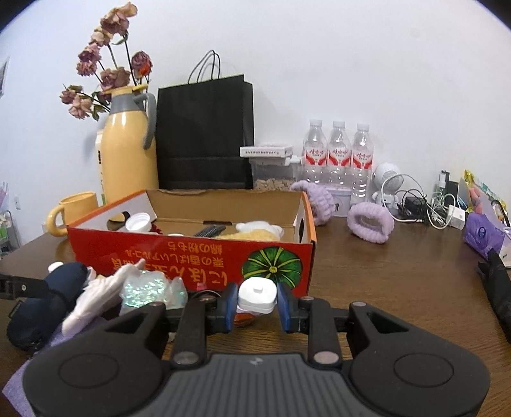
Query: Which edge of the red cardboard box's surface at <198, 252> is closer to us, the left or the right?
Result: The right edge.
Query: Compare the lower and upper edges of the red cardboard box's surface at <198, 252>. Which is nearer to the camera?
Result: The upper edge.
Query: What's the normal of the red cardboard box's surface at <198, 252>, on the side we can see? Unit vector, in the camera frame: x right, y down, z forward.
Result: x=-0.14, y=0.31, z=-0.94
